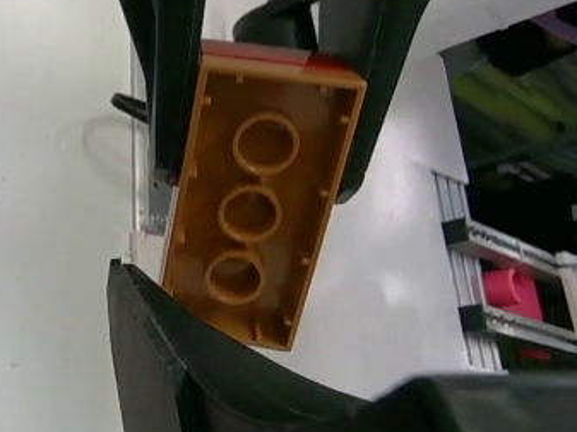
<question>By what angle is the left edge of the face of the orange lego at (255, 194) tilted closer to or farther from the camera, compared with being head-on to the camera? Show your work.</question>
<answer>Normal (right, down, forward): (0.11, 0.43, -0.90)
Result: closer by 5 degrees</answer>
